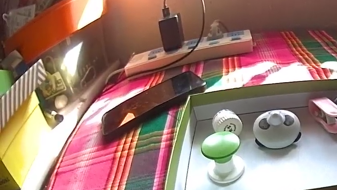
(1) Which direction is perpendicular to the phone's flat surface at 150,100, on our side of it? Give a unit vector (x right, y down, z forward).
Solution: x=-0.31, y=-0.86, z=-0.42
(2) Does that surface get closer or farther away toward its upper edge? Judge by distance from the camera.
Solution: farther away
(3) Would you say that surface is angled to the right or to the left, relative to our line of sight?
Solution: left
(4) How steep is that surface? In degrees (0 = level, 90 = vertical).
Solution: 1 deg
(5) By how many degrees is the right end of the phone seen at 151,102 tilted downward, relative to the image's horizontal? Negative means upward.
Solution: -28
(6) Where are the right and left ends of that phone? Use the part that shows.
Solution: 203,77 and 101,131
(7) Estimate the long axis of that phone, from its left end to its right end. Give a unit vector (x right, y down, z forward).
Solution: x=0.91, y=-0.39, z=0.14
